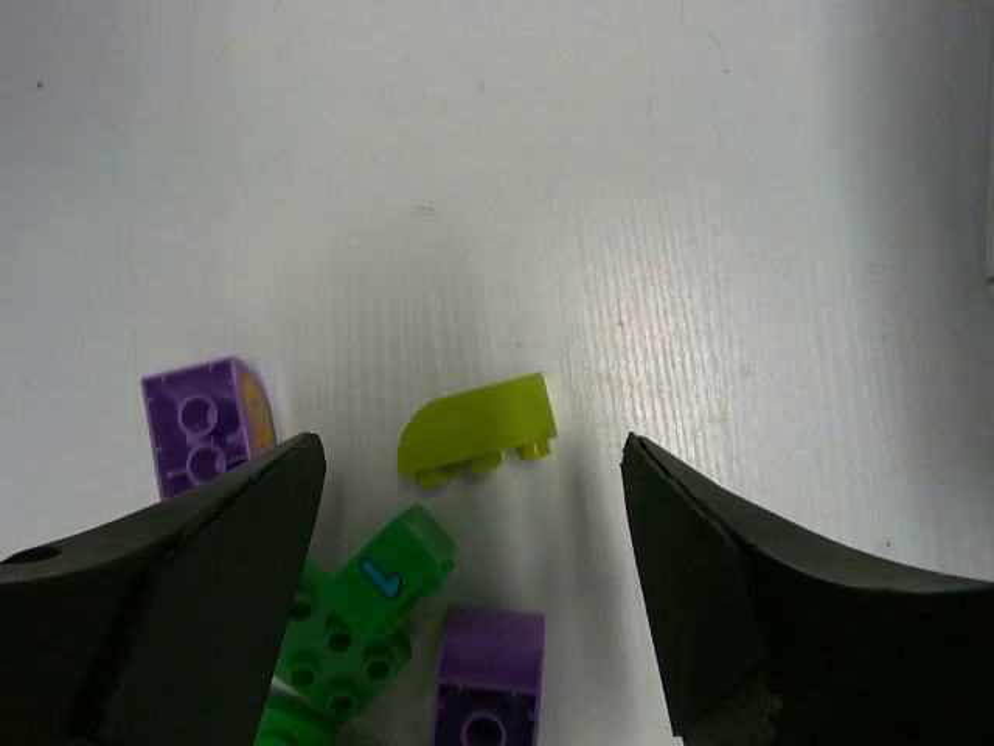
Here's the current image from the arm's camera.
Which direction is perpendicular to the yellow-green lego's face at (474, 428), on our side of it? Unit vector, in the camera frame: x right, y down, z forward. (-0.07, -0.07, -0.99)
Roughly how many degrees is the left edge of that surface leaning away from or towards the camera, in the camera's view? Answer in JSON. {"direction": "away", "degrees": 6}
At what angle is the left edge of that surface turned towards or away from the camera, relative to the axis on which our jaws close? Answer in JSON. {"direction": "away", "degrees": 4}
